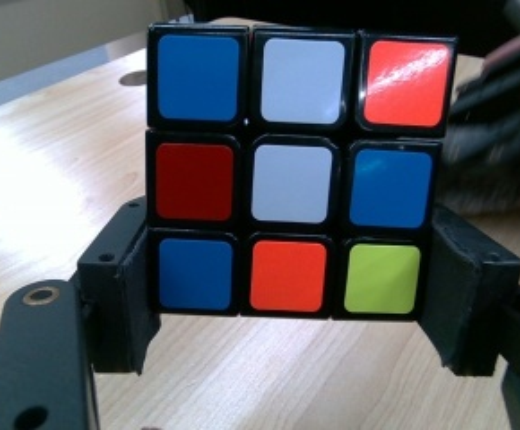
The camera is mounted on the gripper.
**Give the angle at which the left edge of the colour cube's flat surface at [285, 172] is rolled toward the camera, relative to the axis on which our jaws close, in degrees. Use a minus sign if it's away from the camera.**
-2

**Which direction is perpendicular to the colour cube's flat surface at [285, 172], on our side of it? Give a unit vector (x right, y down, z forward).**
x=0.02, y=0.19, z=-0.98

